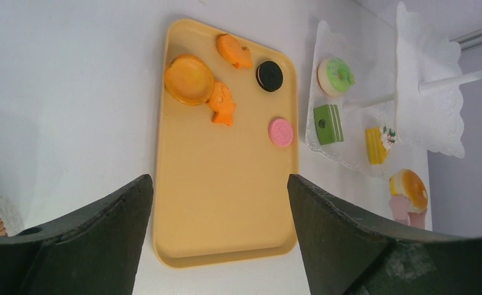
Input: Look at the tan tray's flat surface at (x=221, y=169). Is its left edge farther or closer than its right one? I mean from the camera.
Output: Closer.
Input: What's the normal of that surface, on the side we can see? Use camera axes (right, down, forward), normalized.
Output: (0.56, -0.12, -0.82)
